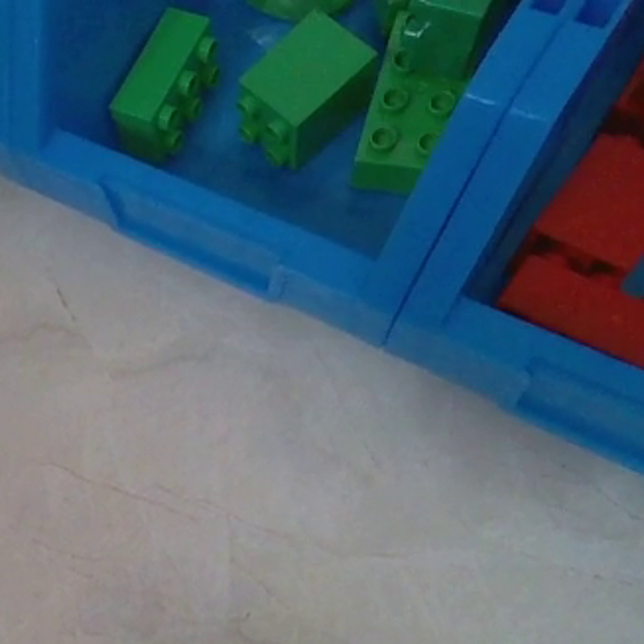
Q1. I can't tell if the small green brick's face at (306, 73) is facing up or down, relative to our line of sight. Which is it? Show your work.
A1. Normal (right, down, forward): (0.07, -0.37, -0.93)
Result: Up.

